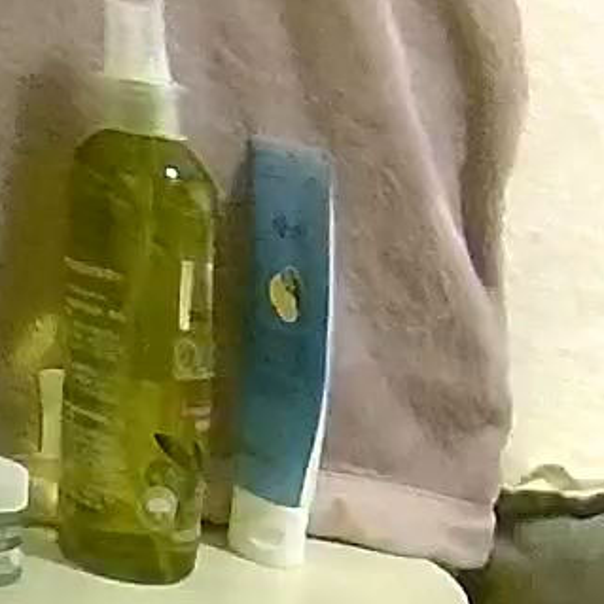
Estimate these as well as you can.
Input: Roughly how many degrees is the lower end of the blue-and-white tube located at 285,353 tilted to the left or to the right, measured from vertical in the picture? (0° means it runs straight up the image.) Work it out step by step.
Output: Ends: lower 264,564; upper 290,143
Result: to the left by 4°
